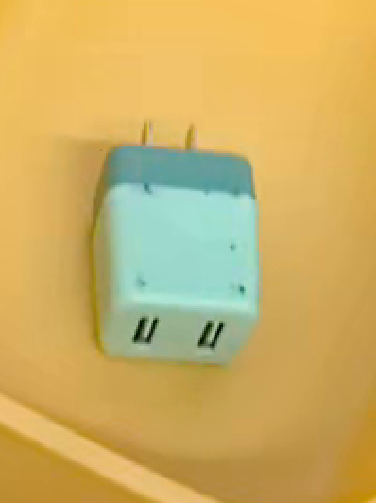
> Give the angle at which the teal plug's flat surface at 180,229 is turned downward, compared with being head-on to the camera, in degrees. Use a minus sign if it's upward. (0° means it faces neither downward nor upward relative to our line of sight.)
-37
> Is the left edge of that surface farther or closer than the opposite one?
Closer.
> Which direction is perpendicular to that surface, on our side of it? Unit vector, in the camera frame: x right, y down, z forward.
[0.25, -0.57, -0.78]
